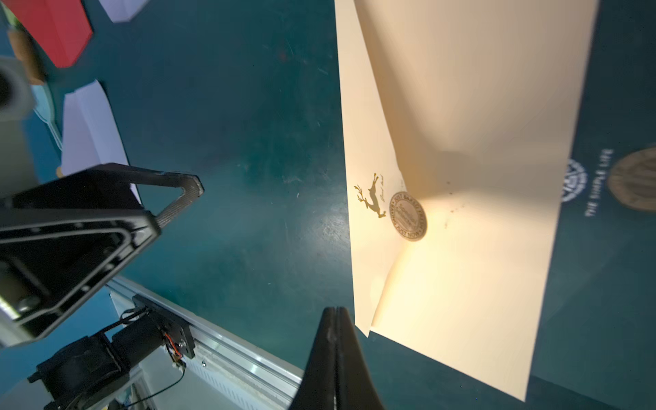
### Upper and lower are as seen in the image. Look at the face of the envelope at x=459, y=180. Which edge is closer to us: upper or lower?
The upper edge

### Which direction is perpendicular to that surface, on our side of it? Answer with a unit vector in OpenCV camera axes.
x=-0.50, y=0.33, z=-0.80

